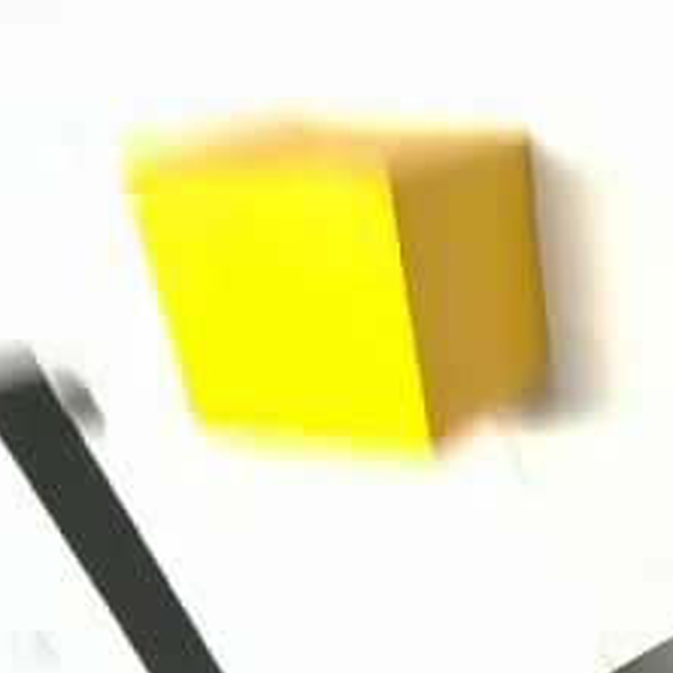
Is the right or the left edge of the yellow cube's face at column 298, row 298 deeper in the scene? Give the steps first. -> Normal (right, down, forward): [-0.53, 0.31, -0.79]
Result: left
